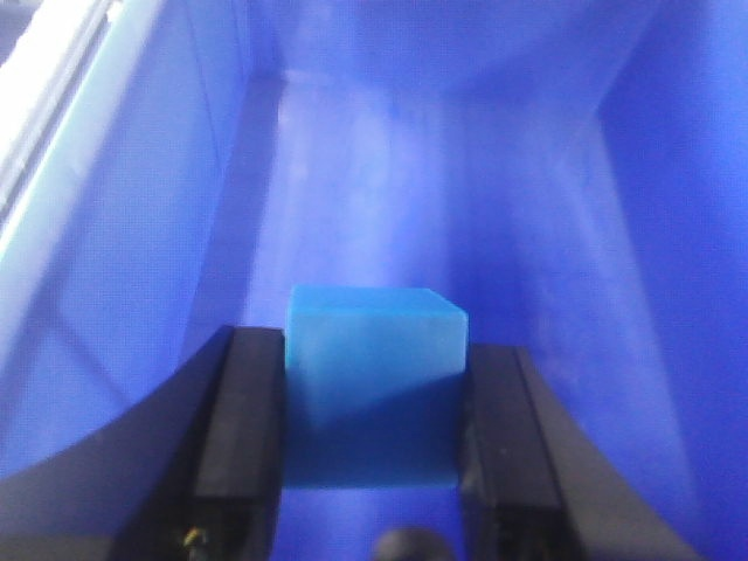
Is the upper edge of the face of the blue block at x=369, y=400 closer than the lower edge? yes
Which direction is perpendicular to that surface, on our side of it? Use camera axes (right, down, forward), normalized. (0.00, 0.30, -0.95)
